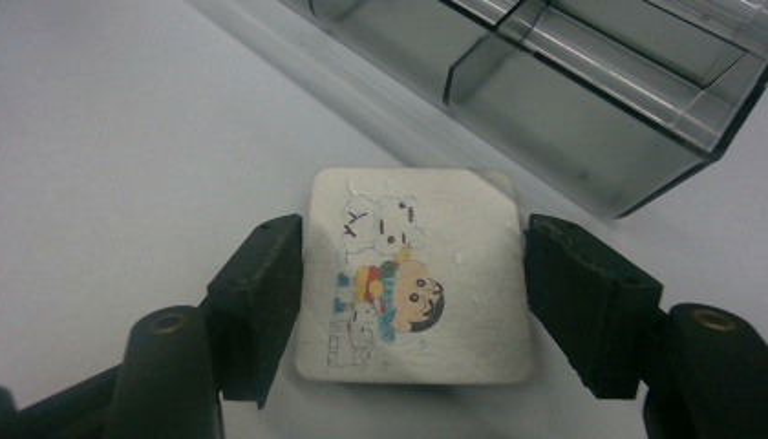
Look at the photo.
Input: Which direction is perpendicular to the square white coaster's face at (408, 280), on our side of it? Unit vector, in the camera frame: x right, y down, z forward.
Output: (0.00, -0.35, -0.94)
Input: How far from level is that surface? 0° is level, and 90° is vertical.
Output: 2°
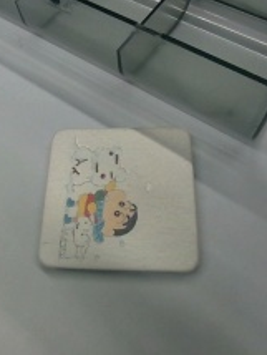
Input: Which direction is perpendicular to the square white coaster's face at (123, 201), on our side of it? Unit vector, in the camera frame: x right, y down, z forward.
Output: (-0.03, -0.36, -0.93)
